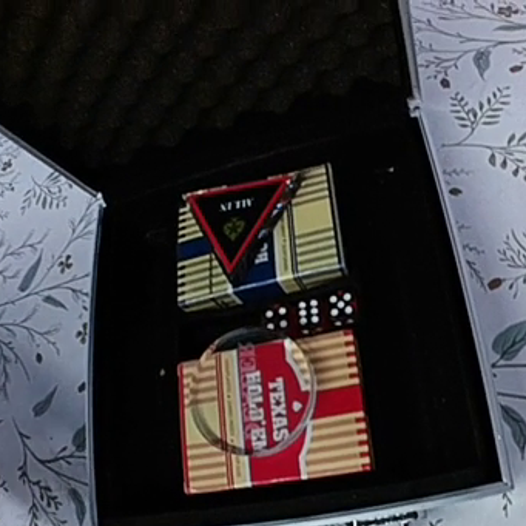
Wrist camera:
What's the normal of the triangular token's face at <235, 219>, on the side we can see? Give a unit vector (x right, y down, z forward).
(-0.36, -0.43, -0.83)
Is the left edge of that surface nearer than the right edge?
No
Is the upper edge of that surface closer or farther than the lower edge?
Farther
